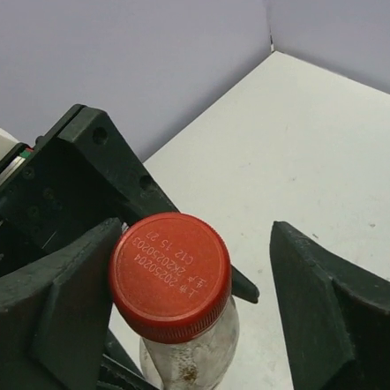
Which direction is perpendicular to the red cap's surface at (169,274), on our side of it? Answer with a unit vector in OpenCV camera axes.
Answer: (-0.05, -0.55, -0.84)
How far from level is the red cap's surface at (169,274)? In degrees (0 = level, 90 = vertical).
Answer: 13°.
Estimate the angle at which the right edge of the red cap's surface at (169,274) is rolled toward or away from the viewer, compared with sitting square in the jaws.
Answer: Toward the viewer by 2°.
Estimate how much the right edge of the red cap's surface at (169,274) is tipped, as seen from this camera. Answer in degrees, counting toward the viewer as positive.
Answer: 6
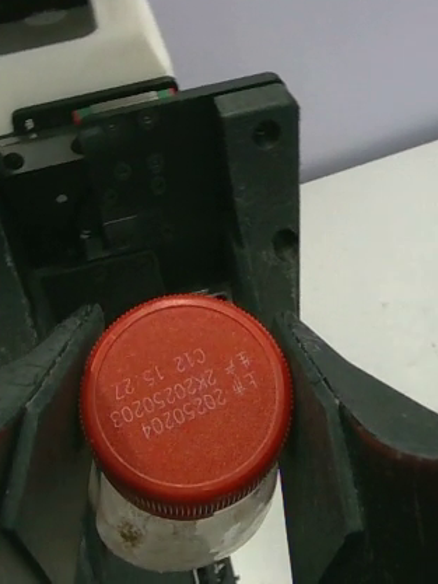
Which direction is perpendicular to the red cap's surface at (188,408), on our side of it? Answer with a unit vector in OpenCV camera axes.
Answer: (0.02, -0.42, -0.91)
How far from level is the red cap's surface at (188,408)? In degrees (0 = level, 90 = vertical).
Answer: 16°.
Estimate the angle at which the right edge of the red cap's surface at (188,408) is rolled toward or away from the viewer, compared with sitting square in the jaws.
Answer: Toward the viewer by 1°.
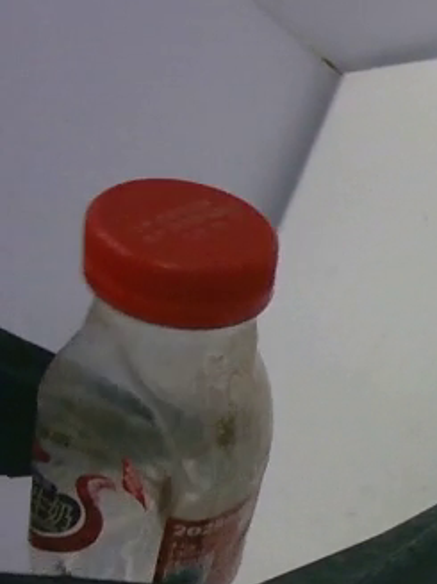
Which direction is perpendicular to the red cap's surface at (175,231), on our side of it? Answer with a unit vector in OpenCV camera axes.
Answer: (0.04, -0.70, -0.72)
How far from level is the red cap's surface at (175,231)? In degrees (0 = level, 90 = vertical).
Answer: 52°.
